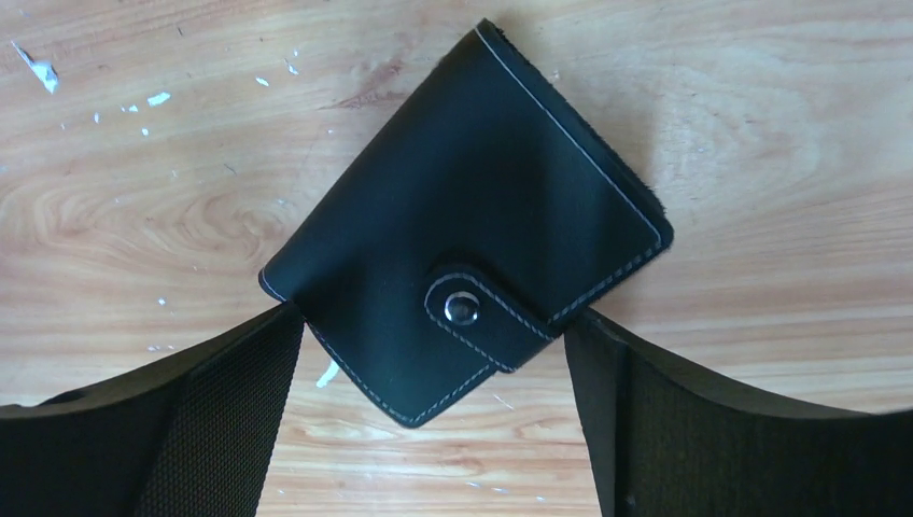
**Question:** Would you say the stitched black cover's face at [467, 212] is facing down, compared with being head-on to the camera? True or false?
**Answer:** true

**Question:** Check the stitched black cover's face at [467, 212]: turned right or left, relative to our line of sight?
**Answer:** left

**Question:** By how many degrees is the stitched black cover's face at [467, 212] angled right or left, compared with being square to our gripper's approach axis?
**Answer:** left by 18 degrees

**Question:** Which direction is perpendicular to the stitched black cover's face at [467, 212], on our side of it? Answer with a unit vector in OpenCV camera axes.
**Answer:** [-0.27, 0.31, -0.91]

